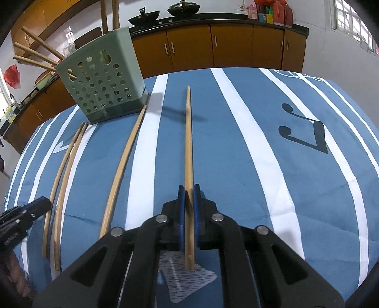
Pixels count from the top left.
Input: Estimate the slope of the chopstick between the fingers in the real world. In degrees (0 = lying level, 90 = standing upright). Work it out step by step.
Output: Ends: upper (188, 86); lower (190, 269)
Axis, lower to upper (right, down, forward): (-0.01, -0.78, 0.62)
Up: (-0.13, -0.61, -0.78)
Result: 1 deg
